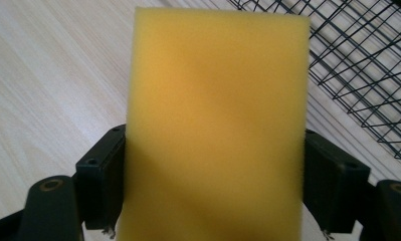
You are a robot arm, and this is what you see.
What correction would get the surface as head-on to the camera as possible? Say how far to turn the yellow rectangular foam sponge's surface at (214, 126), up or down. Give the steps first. Normal (right, down, forward): (0.05, 0.00, -1.00)
Result: turn it up by 1 deg
